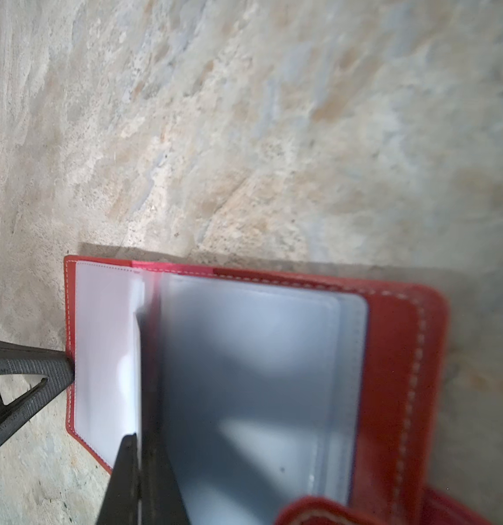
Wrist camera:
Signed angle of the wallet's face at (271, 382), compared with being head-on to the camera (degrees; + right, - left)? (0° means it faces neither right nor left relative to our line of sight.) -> -27
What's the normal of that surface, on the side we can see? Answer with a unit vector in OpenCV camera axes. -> x=-0.48, y=-0.05, z=-0.88
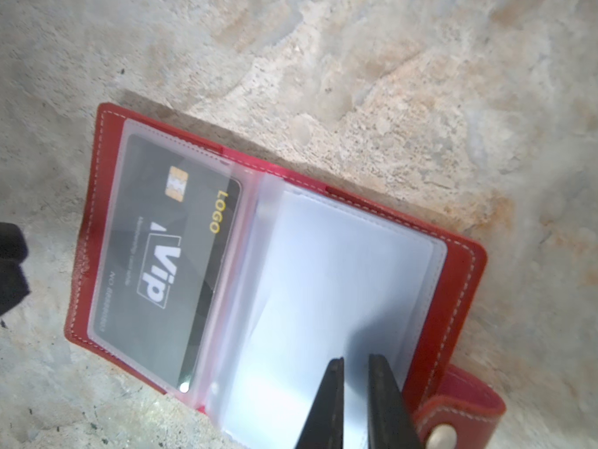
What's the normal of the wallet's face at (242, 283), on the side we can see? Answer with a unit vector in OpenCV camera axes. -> x=-0.41, y=0.13, z=-0.91
